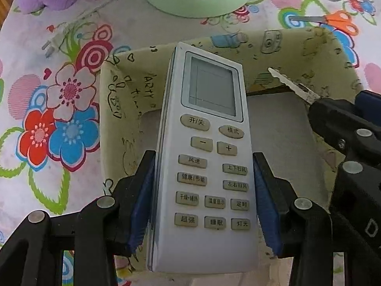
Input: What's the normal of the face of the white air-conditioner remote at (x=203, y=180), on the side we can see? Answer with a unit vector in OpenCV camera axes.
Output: x=0.39, y=-0.35, z=-0.85
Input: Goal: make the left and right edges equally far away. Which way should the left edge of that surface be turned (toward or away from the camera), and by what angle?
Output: Turn it 27° away from the camera.
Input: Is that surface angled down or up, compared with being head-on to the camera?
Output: Up.
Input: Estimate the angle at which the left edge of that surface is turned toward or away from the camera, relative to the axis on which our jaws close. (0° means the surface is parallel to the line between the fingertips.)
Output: 25° toward.
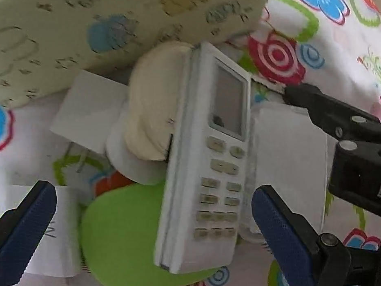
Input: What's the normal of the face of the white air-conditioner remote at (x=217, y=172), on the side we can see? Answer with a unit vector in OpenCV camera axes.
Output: x=0.65, y=-0.09, z=-0.75
